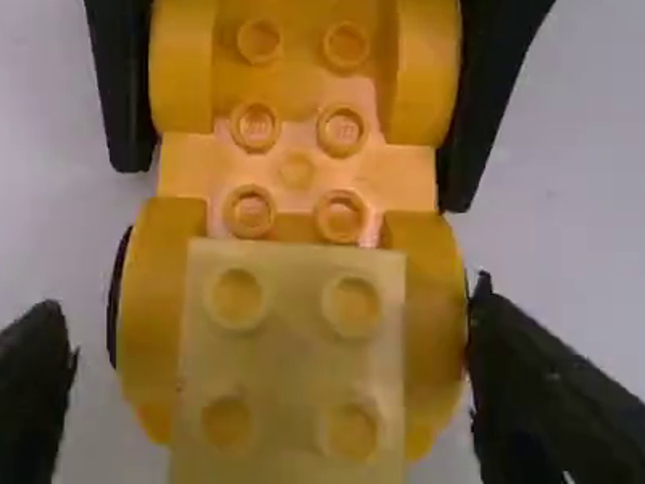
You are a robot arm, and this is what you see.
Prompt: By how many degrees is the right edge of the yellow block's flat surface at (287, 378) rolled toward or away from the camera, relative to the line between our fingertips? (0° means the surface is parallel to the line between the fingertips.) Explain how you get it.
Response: Normal (right, down, forward): x=-0.01, y=0.01, z=-1.00
Line between the fingertips: x=1.00, y=-0.01, z=0.08
Result: toward by 5 deg

